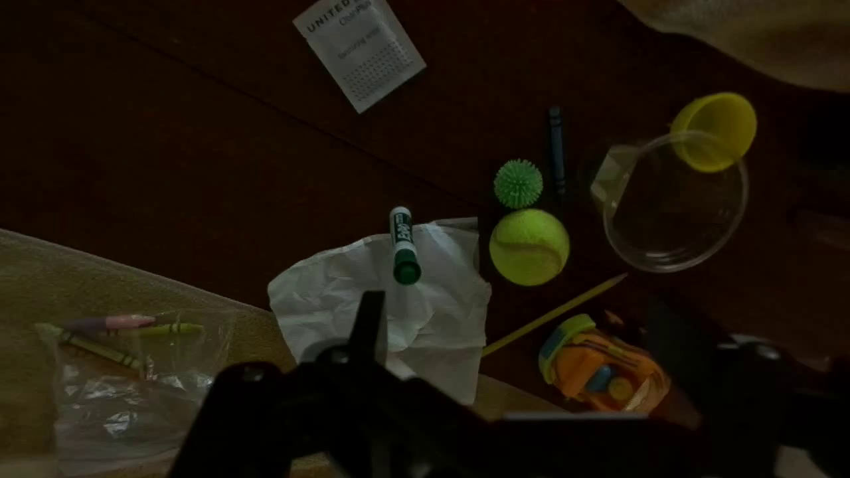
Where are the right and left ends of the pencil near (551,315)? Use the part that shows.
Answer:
(626,274) and (480,354)
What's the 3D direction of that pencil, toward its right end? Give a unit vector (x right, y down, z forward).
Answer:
x=0.85, y=-0.51, z=-0.13
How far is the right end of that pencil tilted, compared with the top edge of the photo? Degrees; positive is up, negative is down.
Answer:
29
